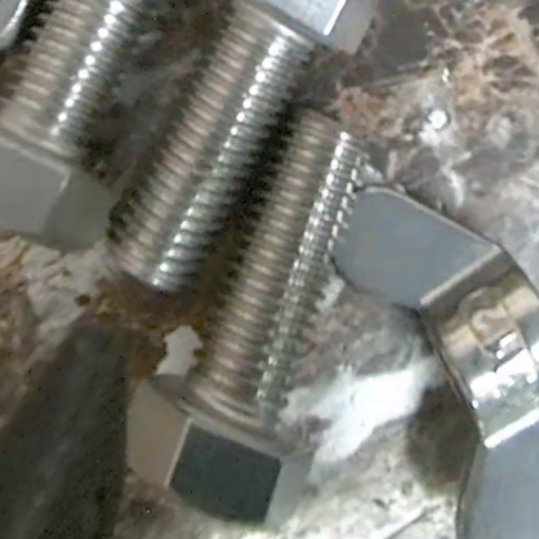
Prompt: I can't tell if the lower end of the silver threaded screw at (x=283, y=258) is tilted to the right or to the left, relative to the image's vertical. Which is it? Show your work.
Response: Ends: lower (x=225, y=412); upper (x=335, y=120)
Result: left

